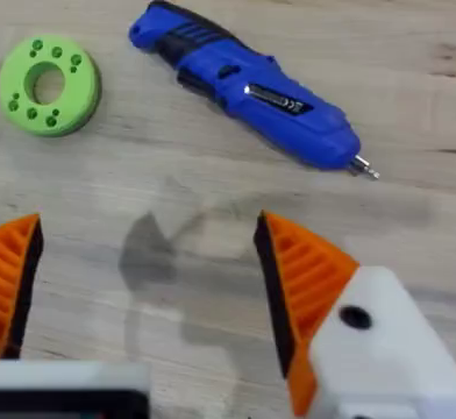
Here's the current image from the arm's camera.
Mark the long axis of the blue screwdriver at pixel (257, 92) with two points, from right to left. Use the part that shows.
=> (378, 177) and (140, 10)
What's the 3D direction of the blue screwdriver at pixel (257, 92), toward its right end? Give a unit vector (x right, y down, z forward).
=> [0.78, 0.63, -0.04]
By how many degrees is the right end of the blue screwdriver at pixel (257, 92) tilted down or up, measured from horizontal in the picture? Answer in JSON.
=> {"direction": "down", "degrees": 35}
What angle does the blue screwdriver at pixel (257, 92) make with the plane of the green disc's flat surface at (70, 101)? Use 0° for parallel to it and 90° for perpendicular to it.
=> 4 deg
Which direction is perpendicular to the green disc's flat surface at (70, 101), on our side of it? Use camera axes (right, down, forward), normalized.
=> [0.04, -0.01, -1.00]
